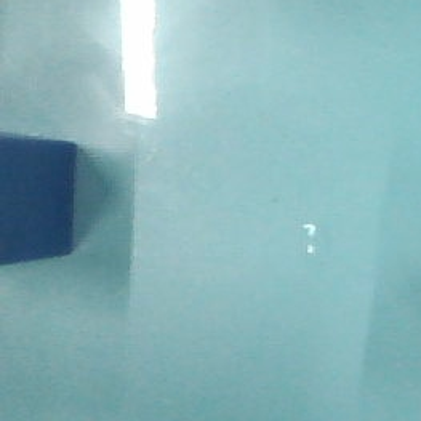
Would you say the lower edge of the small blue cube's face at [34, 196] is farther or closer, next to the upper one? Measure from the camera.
farther

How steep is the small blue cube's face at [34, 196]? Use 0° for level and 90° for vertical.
88°

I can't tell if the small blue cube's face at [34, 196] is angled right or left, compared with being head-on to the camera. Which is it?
right

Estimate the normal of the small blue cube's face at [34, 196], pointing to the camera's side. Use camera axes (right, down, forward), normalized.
[0.92, 0.12, -0.37]

